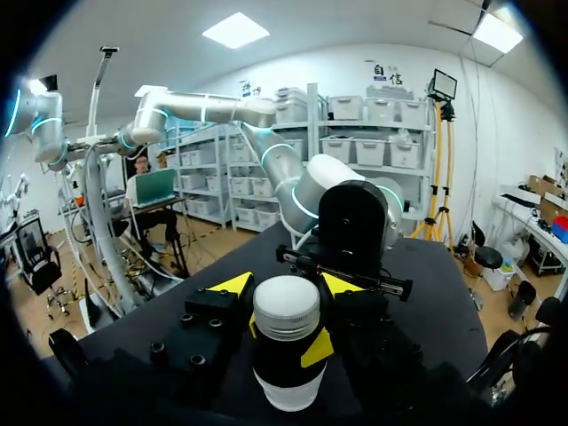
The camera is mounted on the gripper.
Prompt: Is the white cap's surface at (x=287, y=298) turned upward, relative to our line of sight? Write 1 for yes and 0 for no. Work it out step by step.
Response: Normal (right, down, forward): [-0.03, -0.94, -0.35]
Result: 1

